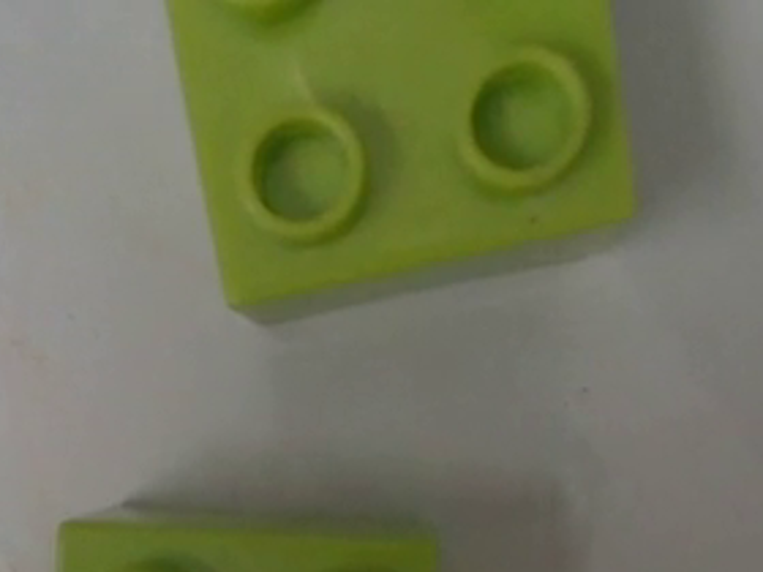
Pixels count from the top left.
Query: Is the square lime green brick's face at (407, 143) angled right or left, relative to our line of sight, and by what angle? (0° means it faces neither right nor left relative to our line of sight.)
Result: Left by 3°.
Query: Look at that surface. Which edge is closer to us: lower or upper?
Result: The lower edge.
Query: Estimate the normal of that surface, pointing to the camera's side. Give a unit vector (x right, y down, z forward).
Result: [-0.07, -0.09, -0.99]
